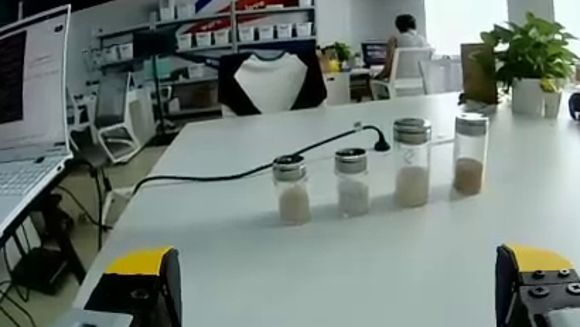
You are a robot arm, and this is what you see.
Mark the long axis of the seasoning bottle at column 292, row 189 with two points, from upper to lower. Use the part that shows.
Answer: column 288, row 155 and column 297, row 223
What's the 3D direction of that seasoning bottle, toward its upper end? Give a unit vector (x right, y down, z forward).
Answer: [-0.11, -0.94, -0.33]
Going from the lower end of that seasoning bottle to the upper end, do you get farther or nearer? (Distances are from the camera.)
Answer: nearer
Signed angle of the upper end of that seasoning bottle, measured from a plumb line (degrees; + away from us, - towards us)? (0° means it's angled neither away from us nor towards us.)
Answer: 2
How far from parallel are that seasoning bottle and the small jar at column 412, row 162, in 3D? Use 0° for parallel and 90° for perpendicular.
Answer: 2 degrees
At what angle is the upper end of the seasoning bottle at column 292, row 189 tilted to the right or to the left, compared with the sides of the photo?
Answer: to the left by 8 degrees
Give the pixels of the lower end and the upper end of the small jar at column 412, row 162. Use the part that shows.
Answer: column 412, row 207 and column 411, row 118
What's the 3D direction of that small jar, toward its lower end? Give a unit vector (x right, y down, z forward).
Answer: [0.14, 0.92, 0.36]
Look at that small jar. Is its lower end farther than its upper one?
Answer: yes
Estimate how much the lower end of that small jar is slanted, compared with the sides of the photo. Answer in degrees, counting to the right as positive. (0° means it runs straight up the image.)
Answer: 0
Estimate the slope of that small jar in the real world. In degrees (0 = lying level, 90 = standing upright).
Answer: 88 degrees
